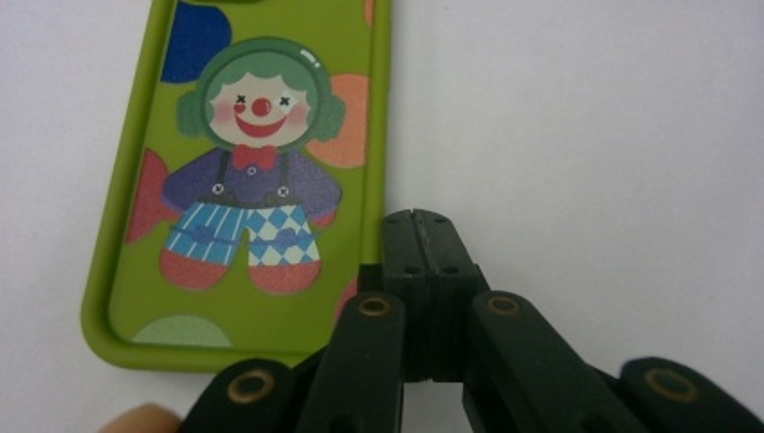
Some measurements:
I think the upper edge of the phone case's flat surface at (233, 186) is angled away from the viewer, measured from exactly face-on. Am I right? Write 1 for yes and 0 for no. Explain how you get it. Normal (right, down, forward): (0.00, -0.22, -0.97)
Result: 1
